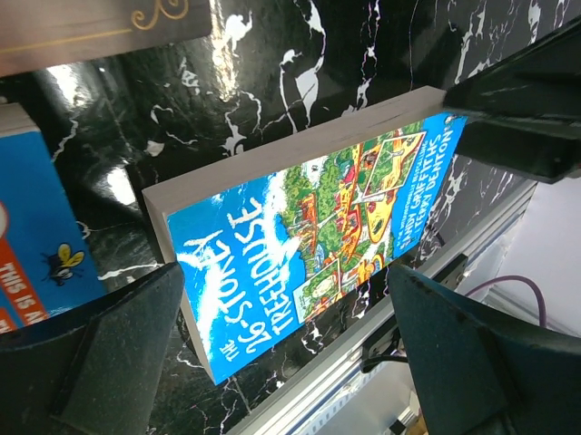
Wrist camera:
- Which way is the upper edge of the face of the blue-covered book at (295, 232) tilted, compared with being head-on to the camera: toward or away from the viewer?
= Toward
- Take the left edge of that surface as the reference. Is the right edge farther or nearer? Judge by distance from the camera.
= Farther
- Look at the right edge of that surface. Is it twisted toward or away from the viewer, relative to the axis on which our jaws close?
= Away
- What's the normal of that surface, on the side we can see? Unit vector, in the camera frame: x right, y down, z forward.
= x=0.61, y=0.50, z=-0.62
